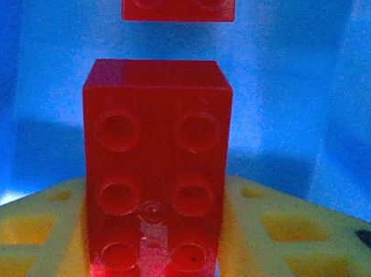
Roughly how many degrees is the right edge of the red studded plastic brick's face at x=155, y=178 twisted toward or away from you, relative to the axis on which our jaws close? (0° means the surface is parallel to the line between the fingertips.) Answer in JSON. {"direction": "away", "degrees": 1}
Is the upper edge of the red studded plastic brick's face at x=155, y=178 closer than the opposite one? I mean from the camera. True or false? true
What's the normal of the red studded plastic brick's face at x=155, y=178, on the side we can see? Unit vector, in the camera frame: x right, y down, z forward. x=0.10, y=0.39, z=-0.91
